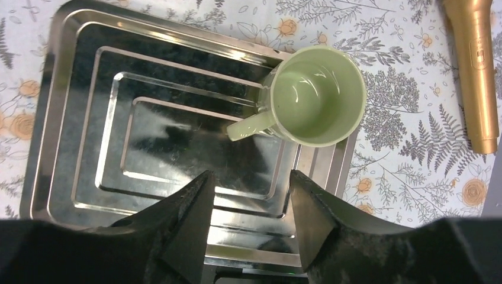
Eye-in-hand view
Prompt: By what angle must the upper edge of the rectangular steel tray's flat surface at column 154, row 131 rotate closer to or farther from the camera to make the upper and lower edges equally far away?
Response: turn it 3° farther from the camera

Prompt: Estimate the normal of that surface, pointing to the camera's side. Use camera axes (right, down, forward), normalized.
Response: [0.15, 0.08, -0.98]

